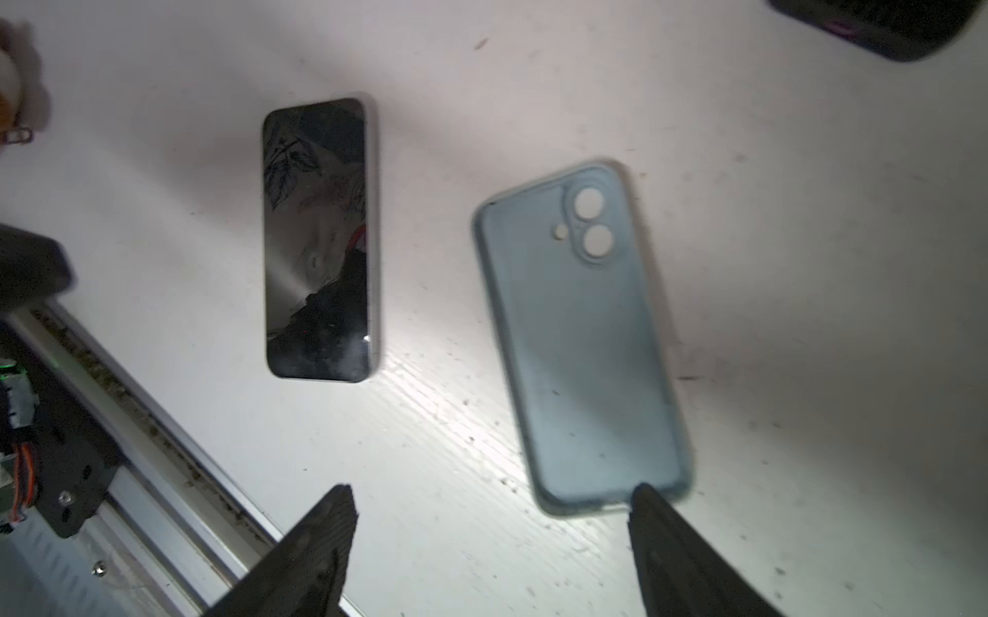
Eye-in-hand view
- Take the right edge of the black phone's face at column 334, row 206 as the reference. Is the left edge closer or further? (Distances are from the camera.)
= Further
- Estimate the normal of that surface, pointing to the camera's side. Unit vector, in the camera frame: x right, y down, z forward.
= (-0.21, 0.05, -0.98)
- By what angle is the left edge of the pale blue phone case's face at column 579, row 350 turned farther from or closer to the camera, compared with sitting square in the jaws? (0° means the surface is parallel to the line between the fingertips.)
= 13 degrees farther
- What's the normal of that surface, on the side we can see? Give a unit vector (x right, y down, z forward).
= (-0.22, 0.01, -0.98)
